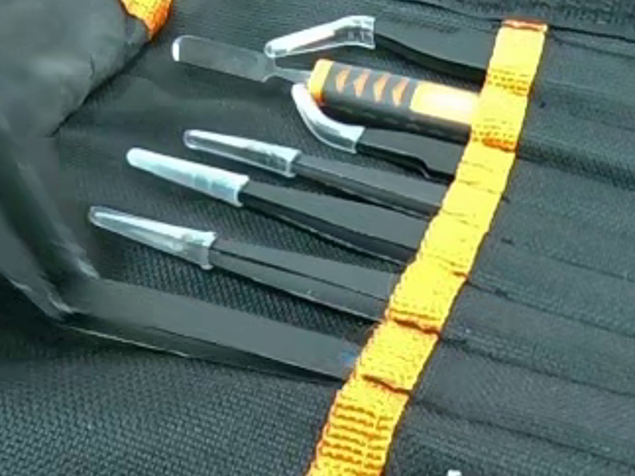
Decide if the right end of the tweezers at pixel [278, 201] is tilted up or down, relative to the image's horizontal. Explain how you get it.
Ends: right [420, 245]; left [126, 156]
Result: down
